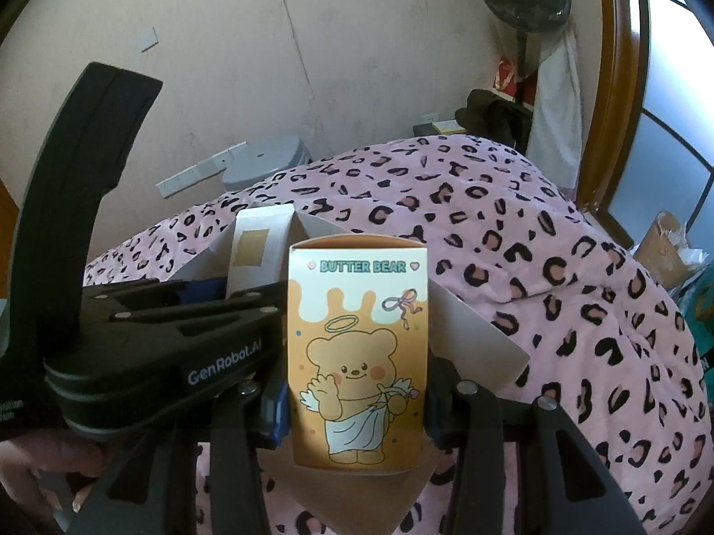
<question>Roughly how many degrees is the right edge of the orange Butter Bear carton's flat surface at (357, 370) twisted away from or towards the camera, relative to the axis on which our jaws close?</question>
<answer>Towards by 3°</answer>
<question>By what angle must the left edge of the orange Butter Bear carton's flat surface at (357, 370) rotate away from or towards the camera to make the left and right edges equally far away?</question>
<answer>Turn it towards the camera by 3°</answer>
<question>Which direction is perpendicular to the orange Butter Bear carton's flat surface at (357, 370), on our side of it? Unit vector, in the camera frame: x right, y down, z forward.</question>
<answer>x=-0.04, y=-0.17, z=-0.98</answer>
